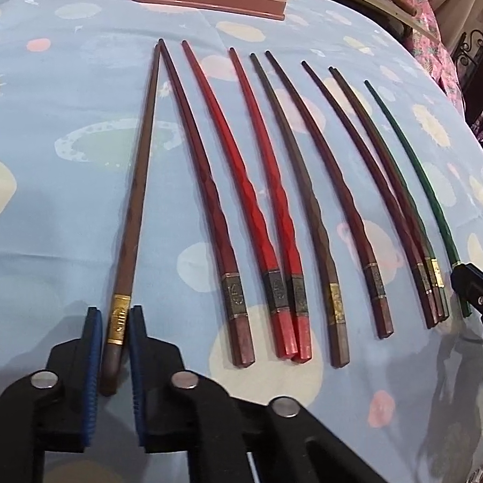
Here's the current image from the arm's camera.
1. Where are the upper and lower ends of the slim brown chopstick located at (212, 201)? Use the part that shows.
(160, 40) and (246, 366)
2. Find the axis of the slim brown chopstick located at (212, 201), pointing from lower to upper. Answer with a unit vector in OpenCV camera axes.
[-0.24, -0.88, 0.40]
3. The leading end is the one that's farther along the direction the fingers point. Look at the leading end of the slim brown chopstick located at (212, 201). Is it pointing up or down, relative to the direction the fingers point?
Up
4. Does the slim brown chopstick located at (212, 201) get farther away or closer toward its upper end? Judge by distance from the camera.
Farther away
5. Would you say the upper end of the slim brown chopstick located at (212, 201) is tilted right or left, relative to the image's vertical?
Left
